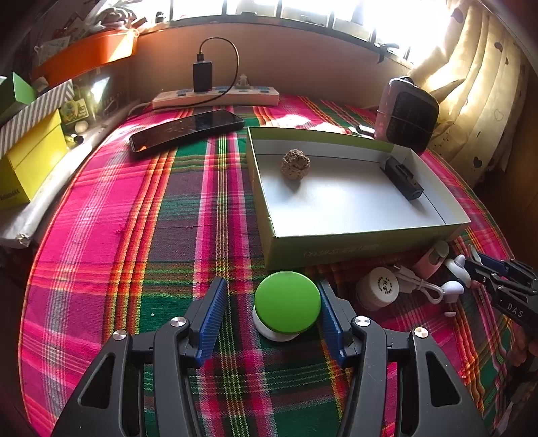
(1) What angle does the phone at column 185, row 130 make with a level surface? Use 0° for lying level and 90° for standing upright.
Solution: 0°
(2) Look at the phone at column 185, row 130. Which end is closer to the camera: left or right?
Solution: left
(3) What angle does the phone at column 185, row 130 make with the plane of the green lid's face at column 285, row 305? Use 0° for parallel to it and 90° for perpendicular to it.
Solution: 2°
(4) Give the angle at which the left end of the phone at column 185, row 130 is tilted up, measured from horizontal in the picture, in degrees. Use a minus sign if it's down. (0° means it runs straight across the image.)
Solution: -17
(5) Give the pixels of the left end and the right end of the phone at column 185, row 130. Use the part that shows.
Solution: column 130, row 150 and column 243, row 116
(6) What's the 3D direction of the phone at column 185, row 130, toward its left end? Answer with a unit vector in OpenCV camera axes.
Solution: (-0.78, 0.40, -0.48)
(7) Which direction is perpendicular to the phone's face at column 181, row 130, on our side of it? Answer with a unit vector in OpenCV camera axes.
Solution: (0.11, -0.67, -0.74)
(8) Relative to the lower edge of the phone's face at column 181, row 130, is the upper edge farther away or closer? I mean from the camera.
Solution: farther away
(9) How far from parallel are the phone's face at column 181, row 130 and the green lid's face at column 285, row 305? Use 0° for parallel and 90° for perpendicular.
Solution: 2°
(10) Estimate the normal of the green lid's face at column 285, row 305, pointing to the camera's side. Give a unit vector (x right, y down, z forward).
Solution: (0.08, -0.65, -0.76)
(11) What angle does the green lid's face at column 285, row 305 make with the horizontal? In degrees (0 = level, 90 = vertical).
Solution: 2°
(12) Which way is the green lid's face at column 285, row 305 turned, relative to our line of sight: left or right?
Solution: right
